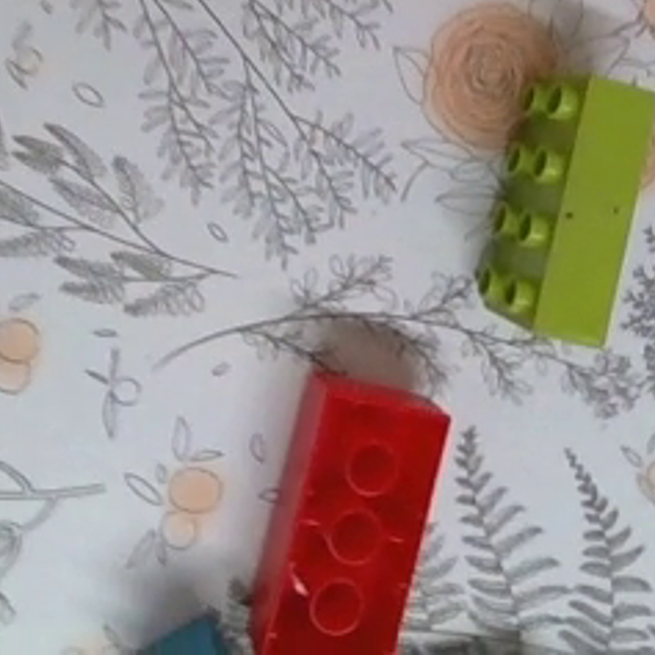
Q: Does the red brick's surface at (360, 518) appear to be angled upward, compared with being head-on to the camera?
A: nope
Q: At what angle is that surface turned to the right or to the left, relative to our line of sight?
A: to the right by 20°
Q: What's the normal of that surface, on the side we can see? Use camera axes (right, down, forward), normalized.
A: (0.30, 0.20, -0.93)
